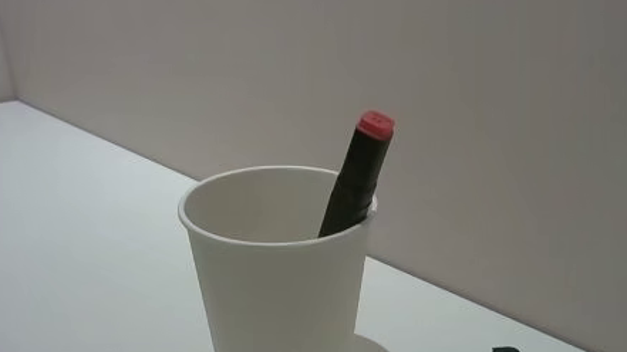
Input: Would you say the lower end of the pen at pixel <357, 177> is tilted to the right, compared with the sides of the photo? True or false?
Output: False.
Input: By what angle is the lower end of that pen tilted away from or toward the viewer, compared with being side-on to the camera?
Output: 27 degrees away.
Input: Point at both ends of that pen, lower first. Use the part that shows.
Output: <332, 240> and <383, 114>
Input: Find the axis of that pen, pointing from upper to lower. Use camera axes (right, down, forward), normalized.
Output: [-0.30, 0.83, 0.47]
